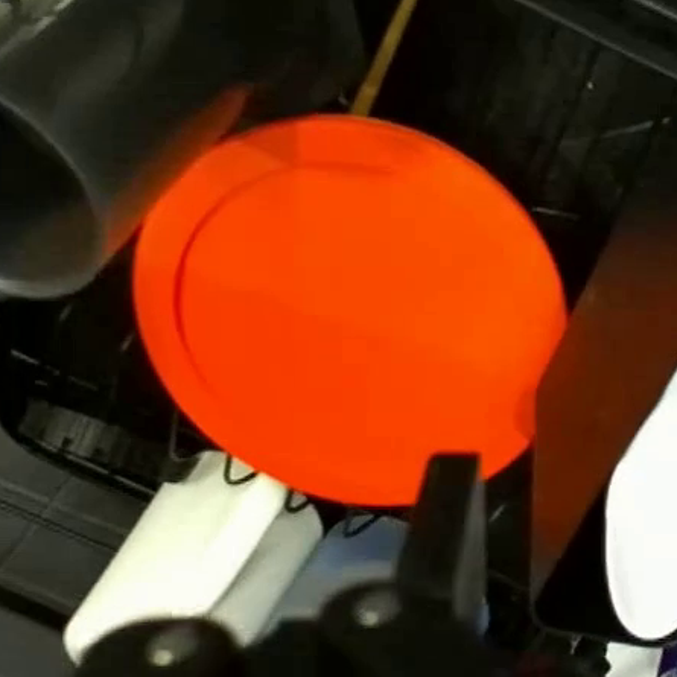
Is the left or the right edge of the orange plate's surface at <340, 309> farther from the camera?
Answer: the left edge
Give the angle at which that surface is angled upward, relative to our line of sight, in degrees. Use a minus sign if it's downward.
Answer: -32
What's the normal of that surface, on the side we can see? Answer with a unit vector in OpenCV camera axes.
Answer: x=-0.21, y=0.53, z=-0.82
